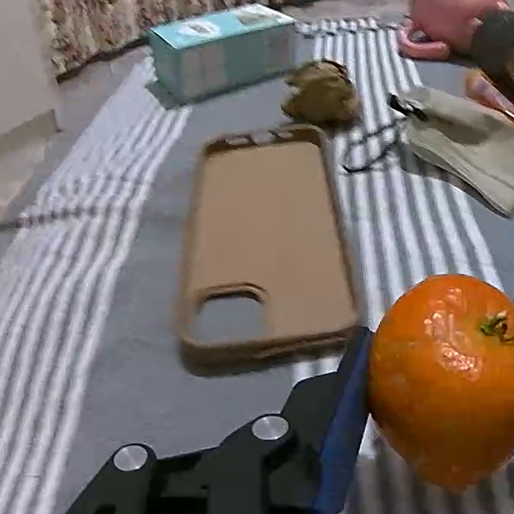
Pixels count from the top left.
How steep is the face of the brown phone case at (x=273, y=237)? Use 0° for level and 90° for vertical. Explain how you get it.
Normal (right, down, forward): [-0.21, -0.70, -0.68]
Up: [-0.18, -0.69, -0.70]
Result: 2°
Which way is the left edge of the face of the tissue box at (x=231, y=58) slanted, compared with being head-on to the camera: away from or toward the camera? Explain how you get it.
Normal (right, down, forward): [0.47, 0.48, -0.74]
Result: Toward the camera
